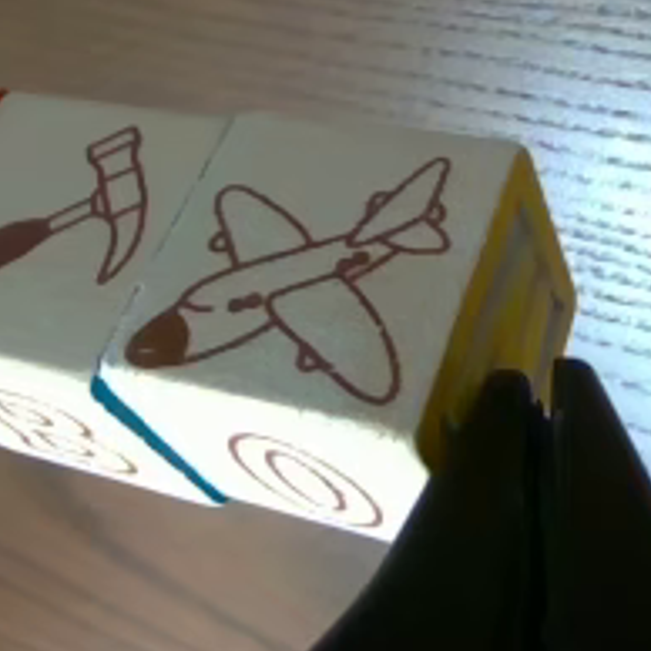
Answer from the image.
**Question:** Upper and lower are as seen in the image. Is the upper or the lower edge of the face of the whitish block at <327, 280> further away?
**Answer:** the upper edge

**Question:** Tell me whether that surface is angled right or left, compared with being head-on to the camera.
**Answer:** left

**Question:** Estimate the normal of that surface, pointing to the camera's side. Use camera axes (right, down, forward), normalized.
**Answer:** x=-0.30, y=-0.49, z=-0.82

